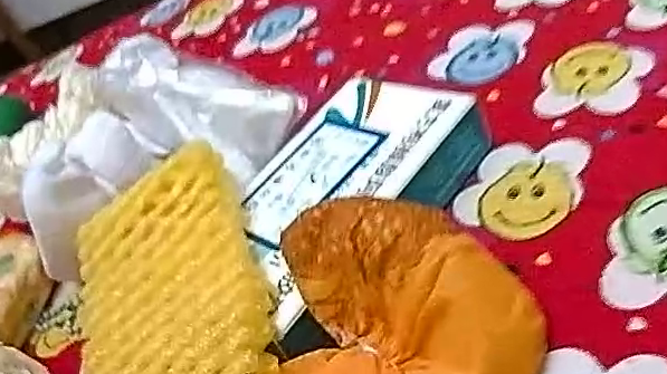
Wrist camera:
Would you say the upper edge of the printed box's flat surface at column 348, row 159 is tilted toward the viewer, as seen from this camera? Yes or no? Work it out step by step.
Normal (right, down, forward): x=-0.39, y=-0.70, z=-0.60
Result: No
